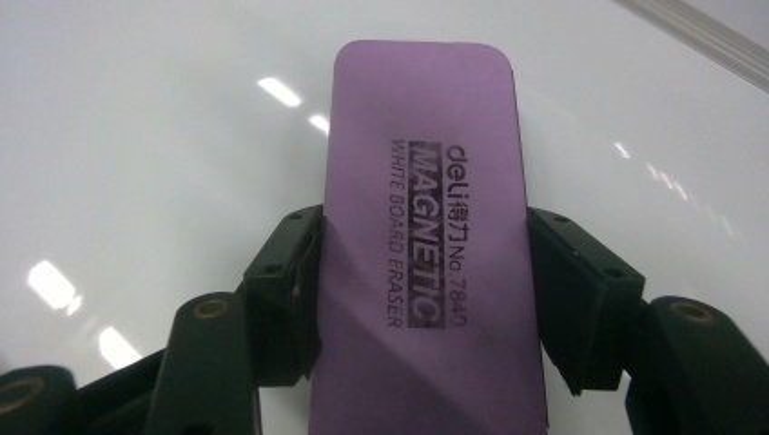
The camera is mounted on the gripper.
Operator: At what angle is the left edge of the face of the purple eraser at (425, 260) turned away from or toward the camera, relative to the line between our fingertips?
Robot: away from the camera by 1°
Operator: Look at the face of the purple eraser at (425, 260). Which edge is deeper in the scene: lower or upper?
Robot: the upper edge
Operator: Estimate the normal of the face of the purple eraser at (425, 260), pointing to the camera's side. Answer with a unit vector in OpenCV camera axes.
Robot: x=-0.01, y=-0.26, z=-0.97
